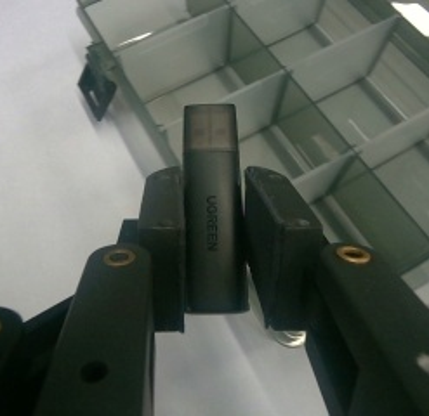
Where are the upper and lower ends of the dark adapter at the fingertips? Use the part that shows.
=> (212,105) and (216,312)
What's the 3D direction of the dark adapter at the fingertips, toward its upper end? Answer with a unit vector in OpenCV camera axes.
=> (-0.02, -0.96, 0.29)
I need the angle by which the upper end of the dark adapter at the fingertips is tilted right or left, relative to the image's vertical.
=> 1° left
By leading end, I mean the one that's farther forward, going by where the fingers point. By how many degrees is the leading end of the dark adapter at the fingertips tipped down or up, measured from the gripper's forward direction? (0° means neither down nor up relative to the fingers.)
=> 55° up
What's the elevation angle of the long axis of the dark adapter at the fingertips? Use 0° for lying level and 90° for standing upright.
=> 5°
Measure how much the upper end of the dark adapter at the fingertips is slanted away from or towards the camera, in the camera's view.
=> 18° away from the camera
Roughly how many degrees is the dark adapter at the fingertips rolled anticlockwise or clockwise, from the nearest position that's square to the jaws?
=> 0°
